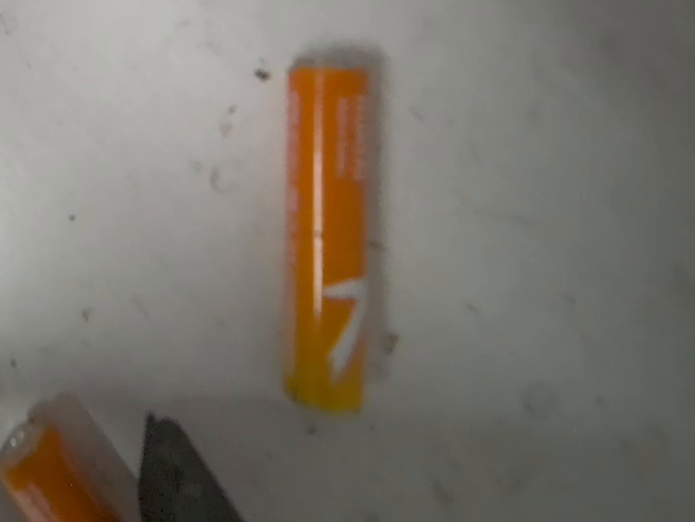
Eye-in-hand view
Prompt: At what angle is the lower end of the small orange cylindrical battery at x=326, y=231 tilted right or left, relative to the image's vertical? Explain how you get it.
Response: Ends: lower x=325, y=410; upper x=327, y=66
Result: 0°

